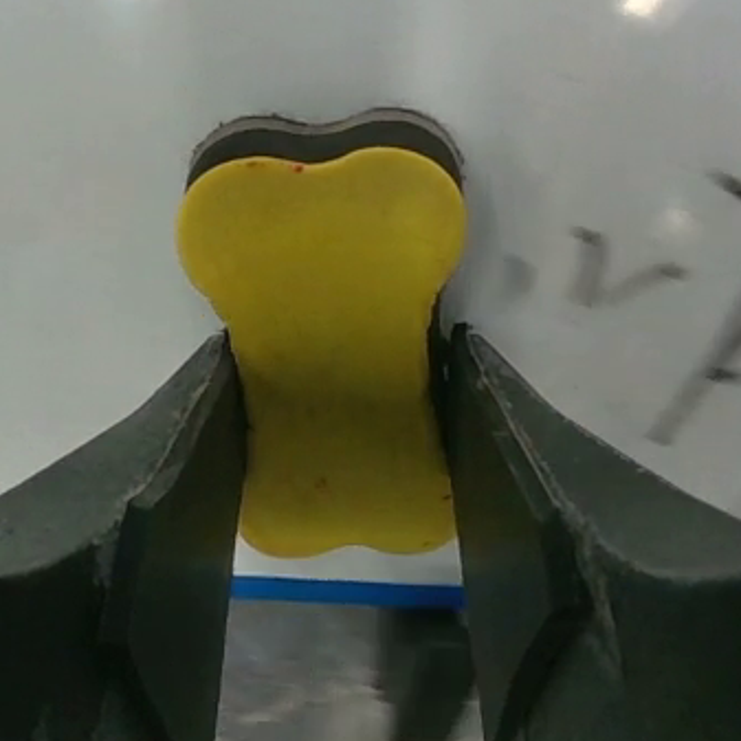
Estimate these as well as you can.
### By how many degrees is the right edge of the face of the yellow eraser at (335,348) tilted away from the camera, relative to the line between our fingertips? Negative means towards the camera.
1

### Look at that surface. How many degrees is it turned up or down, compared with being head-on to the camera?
36 degrees down.

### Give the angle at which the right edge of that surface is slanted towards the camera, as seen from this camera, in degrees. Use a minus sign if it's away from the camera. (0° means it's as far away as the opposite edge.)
0

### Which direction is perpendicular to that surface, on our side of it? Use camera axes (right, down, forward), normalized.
x=0.03, y=0.61, z=-0.79

